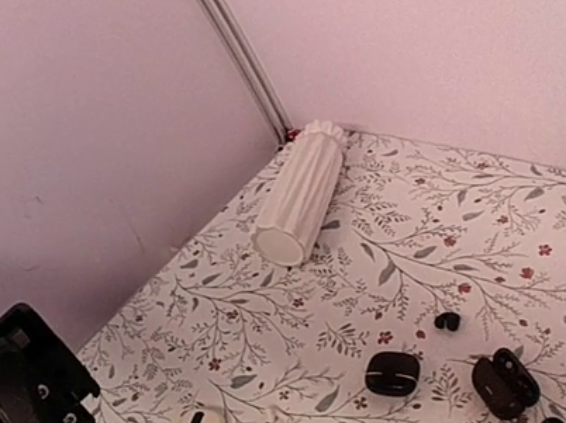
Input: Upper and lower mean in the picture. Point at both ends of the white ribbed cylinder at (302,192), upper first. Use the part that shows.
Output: (331,122) and (272,261)
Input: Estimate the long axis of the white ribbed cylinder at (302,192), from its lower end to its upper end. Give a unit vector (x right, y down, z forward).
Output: (0.32, -0.70, 0.64)
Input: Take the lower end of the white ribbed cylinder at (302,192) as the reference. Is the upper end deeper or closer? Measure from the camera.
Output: deeper
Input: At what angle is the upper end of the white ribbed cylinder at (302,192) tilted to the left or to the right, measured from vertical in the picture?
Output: to the right by 23°
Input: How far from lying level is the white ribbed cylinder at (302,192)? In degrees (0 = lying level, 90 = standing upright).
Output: 1°
